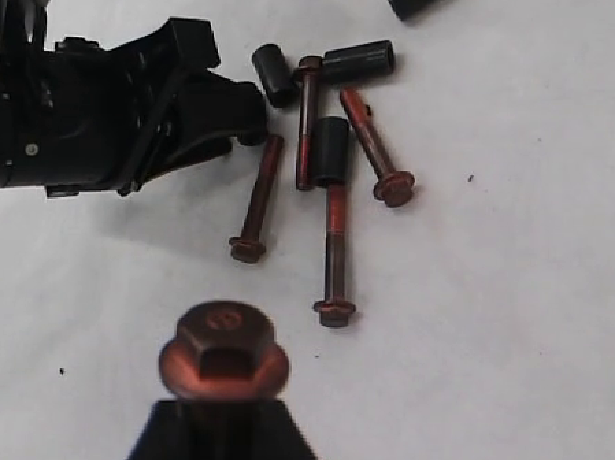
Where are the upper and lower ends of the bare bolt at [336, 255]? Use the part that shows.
[337, 184] and [334, 327]
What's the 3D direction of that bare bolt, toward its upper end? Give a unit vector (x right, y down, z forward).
(0.03, -0.91, 0.41)
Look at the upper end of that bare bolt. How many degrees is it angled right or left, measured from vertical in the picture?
1° right
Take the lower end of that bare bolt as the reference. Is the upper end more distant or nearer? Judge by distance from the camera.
More distant
